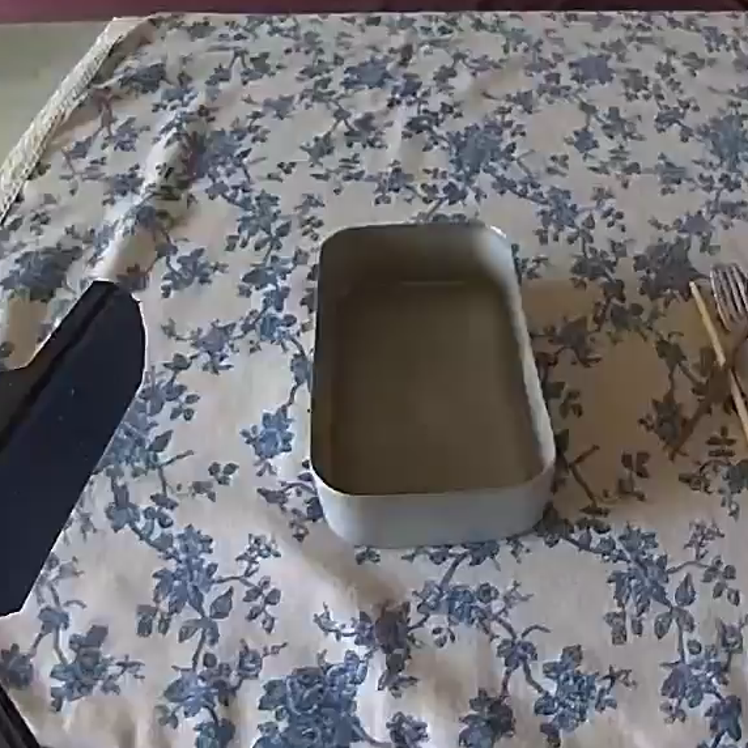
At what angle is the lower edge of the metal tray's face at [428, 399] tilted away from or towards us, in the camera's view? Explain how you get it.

Normal (right, down, forward): x=-0.05, y=-0.64, z=-0.77
Result: towards by 38°

